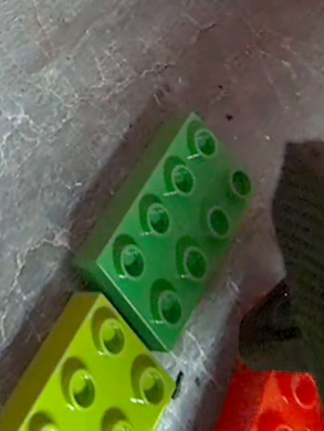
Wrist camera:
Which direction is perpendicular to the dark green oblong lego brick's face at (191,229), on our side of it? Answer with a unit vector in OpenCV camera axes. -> x=0.50, y=-0.11, z=-0.86
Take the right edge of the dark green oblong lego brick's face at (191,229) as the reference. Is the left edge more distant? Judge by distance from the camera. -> no
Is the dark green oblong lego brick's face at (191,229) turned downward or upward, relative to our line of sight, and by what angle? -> up by 7°
